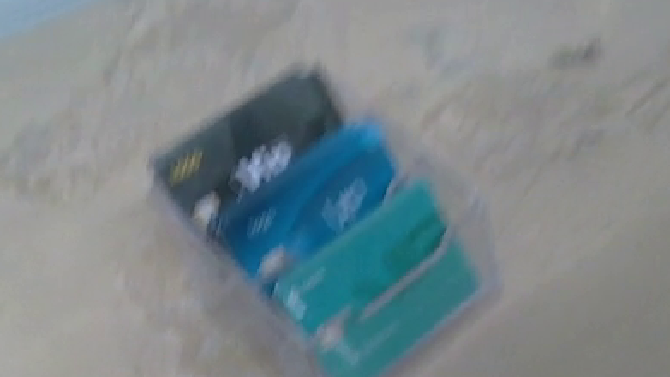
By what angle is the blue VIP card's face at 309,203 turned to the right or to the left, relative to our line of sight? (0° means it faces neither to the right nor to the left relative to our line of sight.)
21 degrees to the right

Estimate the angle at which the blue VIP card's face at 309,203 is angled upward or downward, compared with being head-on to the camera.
15 degrees upward

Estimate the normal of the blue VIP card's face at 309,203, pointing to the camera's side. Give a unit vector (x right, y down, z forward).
x=0.39, y=-0.26, z=-0.88

